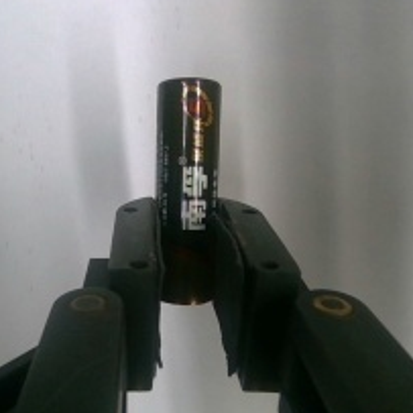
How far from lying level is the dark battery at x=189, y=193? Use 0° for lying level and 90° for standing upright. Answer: 3 deg
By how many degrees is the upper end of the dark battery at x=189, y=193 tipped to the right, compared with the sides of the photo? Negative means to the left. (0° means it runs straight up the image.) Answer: 2
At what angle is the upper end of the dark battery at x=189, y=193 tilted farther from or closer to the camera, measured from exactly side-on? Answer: closer to the camera by 12 deg
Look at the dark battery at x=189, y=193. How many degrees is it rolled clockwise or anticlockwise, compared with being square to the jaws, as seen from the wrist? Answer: 0 deg
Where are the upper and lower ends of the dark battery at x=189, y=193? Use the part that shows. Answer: x=193, y=78 and x=185, y=303
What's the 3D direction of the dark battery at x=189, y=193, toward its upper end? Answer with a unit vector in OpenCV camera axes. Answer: x=0.04, y=-0.97, z=-0.23
